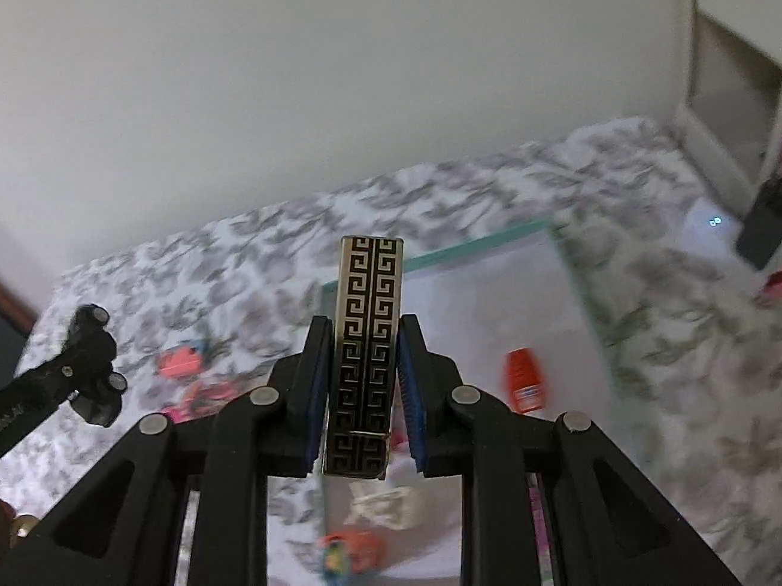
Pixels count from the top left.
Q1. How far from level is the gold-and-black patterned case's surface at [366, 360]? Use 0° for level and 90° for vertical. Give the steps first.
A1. Normal (right, down, forward): (0.05, -0.19, -0.98)
Up: (-0.29, -0.52, -0.80)
Result: 29°

